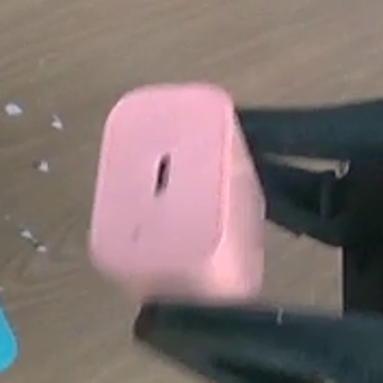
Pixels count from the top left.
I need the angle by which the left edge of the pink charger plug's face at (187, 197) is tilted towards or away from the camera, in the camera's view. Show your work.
Normal (right, down, forward): x=-0.13, y=-0.45, z=-0.88
Result: Away by 9 deg.
